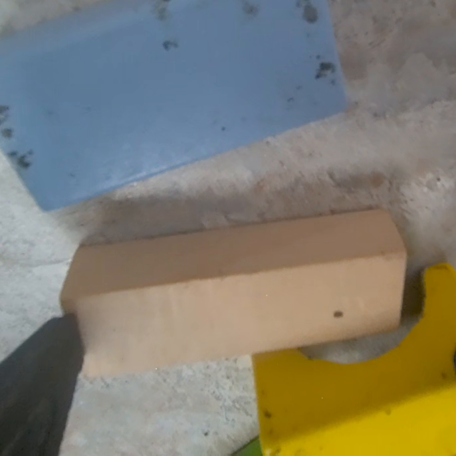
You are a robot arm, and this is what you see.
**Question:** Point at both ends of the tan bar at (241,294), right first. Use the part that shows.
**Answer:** (409,267) and (59,323)

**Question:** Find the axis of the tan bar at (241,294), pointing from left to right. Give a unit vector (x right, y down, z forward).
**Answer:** [0.99, -0.11, -0.01]

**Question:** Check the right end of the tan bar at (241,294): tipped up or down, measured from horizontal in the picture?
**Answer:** up

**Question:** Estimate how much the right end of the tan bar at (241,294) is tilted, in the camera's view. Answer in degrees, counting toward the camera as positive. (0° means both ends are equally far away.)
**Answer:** 0

